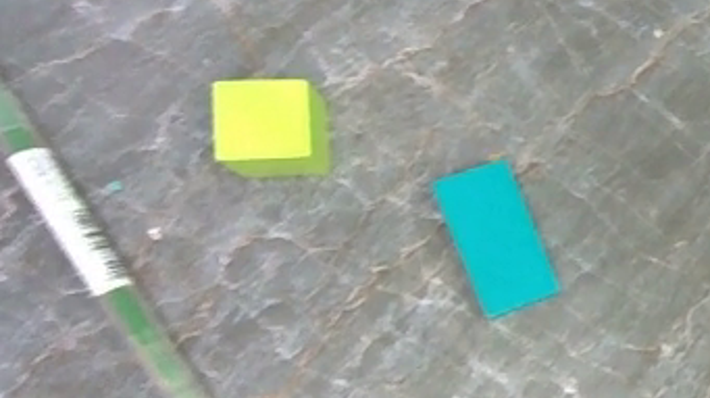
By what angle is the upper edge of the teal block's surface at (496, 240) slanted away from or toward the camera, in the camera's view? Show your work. Normal (right, down, forward): [-0.20, -0.18, -0.96]
Result: away by 8°
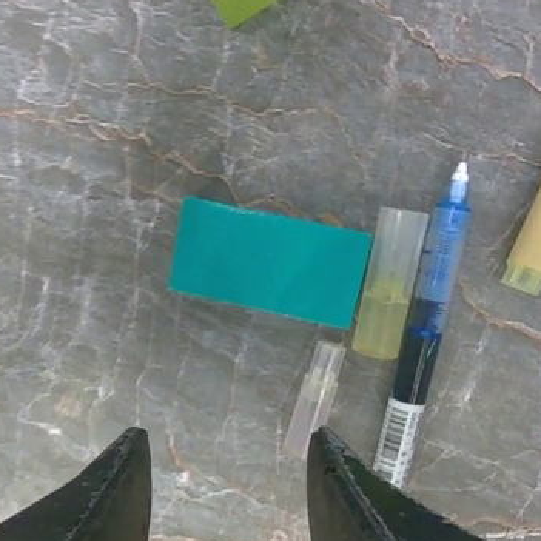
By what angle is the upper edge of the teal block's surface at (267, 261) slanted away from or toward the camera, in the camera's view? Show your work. Normal (right, down, forward): [-0.11, 0.09, -0.99]
Result: toward by 4°
